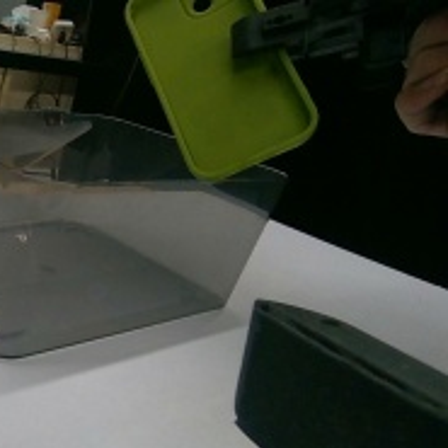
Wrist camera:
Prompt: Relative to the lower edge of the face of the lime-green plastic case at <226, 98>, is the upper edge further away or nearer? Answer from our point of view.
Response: further away

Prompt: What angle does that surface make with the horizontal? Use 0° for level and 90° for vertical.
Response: 73°

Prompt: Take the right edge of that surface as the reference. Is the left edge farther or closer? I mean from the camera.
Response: farther

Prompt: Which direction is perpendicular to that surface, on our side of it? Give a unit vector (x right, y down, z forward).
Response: (-0.16, -0.12, -0.98)

